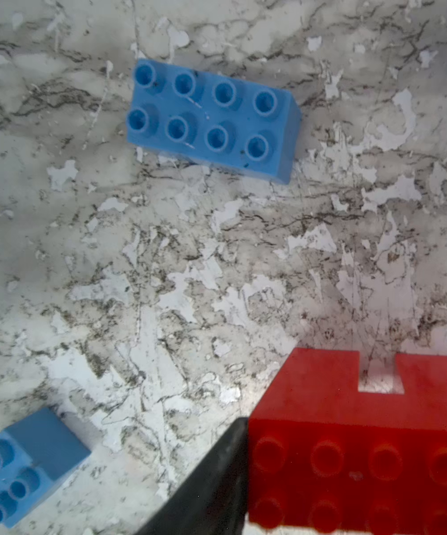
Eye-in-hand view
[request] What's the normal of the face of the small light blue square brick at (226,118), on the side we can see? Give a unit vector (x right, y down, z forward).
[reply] [-0.42, 0.06, -0.91]
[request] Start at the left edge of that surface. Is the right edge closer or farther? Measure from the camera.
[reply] closer
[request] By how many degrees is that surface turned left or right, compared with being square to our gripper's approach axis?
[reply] left by 2°
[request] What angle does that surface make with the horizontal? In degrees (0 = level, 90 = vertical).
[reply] 1°
